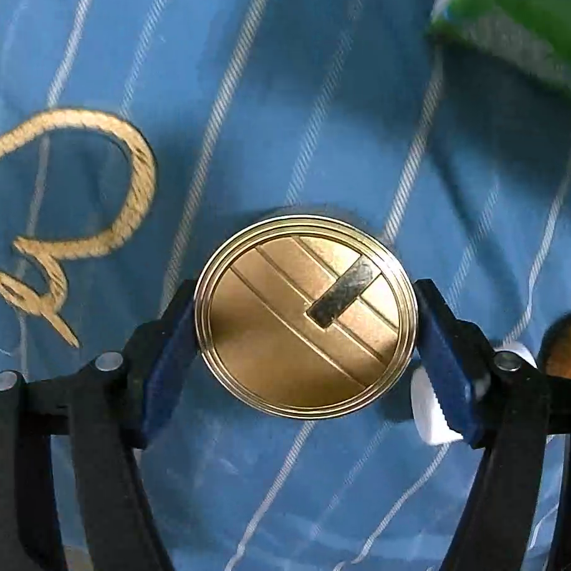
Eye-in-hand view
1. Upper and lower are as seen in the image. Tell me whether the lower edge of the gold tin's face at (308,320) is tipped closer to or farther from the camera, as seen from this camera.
farther
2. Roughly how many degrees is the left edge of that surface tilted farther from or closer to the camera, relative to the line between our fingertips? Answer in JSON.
{"direction": "none", "degrees": 0}
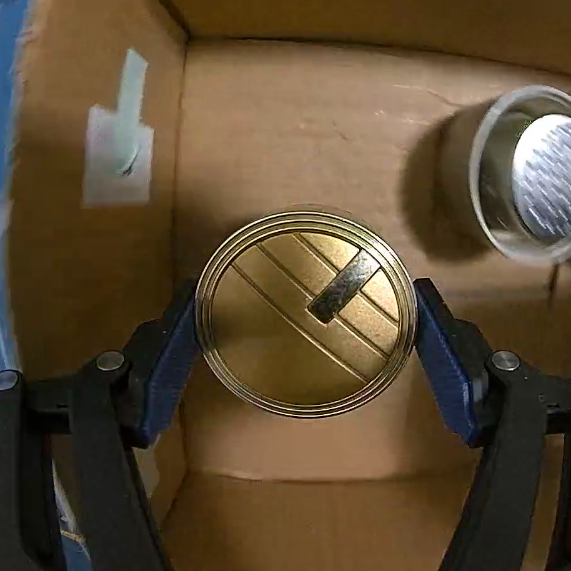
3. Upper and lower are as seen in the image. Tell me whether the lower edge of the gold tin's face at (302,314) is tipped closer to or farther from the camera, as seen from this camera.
farther
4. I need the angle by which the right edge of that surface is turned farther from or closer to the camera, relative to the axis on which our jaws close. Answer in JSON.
{"direction": "none", "degrees": 0}
